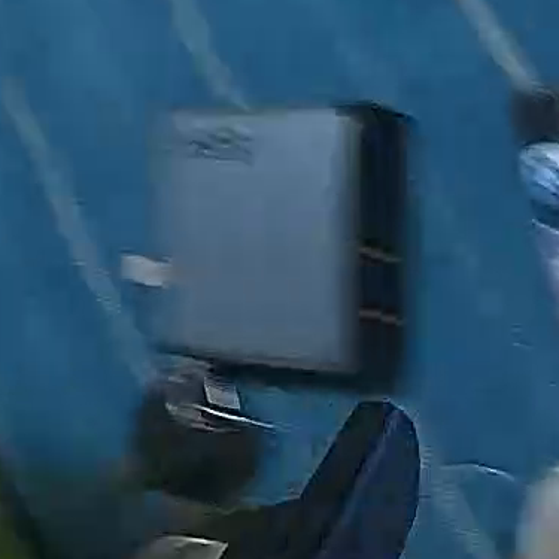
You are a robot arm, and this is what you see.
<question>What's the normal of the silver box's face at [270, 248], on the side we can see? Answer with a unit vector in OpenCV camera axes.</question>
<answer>x=-0.54, y=0.09, z=-0.84</answer>
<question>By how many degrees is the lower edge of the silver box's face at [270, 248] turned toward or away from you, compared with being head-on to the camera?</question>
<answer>4 degrees away from me</answer>
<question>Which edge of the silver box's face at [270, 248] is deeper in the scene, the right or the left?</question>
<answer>The left edge</answer>
